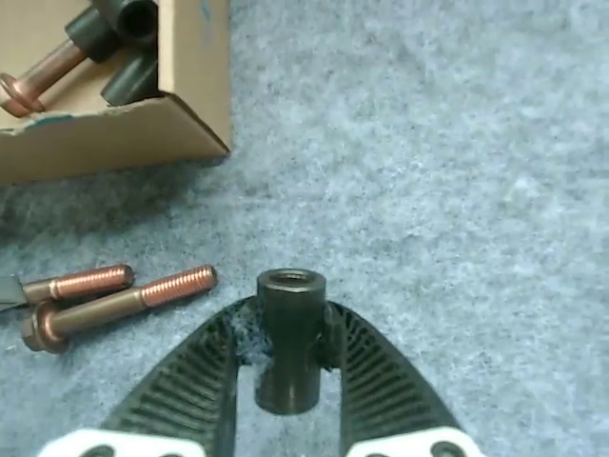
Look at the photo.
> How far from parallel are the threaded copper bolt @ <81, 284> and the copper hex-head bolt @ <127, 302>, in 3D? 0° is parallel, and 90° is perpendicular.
9°
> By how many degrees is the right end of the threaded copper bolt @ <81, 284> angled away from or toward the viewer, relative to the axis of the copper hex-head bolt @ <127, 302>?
0°
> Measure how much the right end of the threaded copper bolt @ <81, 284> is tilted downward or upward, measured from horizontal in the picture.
upward by 10°
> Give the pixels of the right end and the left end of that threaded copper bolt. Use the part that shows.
<133, 275> and <24, 294>
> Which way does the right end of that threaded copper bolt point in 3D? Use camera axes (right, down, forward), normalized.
[0.98, -0.17, -0.04]
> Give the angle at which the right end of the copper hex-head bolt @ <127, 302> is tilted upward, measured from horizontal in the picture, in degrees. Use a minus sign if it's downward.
18
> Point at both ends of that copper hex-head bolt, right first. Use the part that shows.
<216, 273> and <22, 337>
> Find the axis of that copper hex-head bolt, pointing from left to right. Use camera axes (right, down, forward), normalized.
[0.95, -0.32, -0.05]
